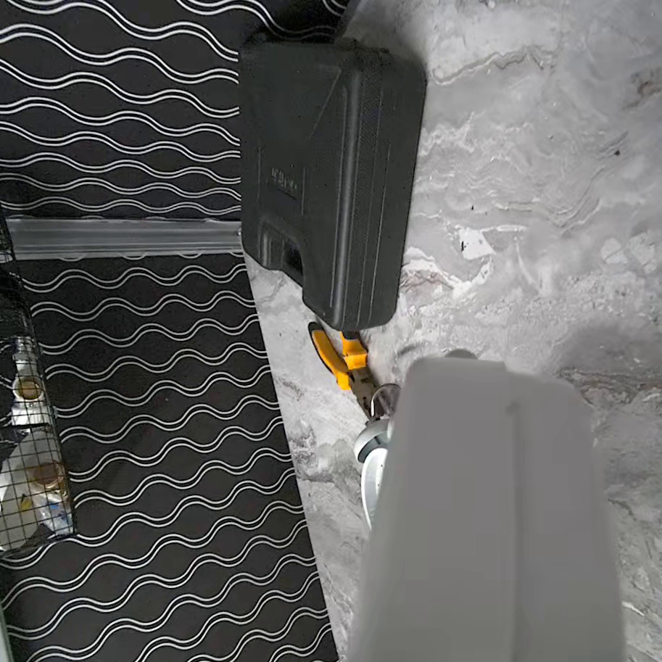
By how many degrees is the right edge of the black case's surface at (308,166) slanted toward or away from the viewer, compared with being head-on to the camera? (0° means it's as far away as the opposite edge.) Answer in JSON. {"direction": "toward", "degrees": 64}
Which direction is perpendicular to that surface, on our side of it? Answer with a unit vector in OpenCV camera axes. x=-0.88, y=0.10, z=-0.46
